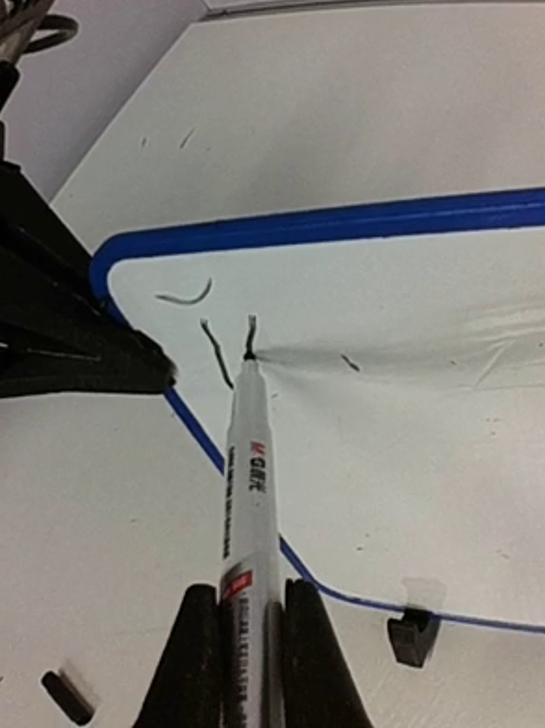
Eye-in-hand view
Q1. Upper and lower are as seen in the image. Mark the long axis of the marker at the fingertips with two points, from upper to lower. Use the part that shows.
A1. column 249, row 319 and column 252, row 727

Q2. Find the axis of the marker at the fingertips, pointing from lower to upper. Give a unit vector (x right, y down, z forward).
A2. (-0.04, -0.48, 0.88)

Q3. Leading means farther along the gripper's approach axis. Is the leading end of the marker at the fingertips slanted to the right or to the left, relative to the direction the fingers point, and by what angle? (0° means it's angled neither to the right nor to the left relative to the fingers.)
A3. 0 deg.

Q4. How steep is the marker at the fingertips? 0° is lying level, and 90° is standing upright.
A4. 26 deg.

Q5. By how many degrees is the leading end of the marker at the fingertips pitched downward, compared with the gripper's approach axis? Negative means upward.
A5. 5

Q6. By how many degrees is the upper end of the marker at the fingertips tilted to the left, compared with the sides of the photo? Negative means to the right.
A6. 0

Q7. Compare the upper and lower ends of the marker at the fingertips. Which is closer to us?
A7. Lower.

